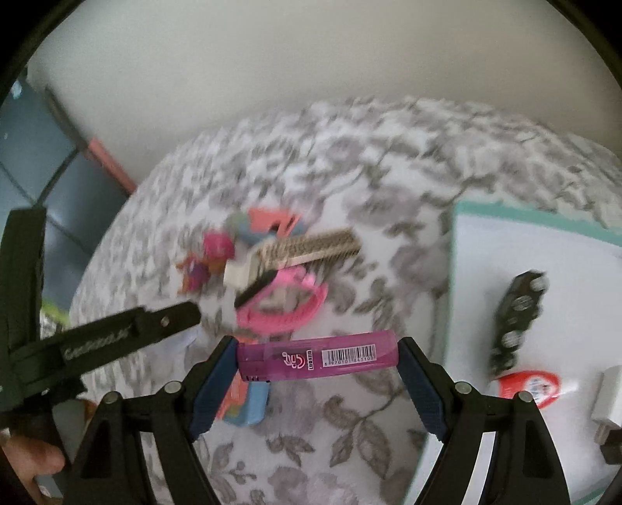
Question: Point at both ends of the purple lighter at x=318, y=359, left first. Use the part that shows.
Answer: x=237, y=364 and x=398, y=347

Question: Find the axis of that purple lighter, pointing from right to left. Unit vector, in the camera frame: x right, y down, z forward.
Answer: x=-0.99, y=0.11, z=0.01

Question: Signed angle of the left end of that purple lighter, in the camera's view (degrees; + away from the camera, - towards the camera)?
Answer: 2

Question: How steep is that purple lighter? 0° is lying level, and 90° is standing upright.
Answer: 15°

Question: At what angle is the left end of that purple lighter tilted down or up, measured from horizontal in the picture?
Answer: 6° down

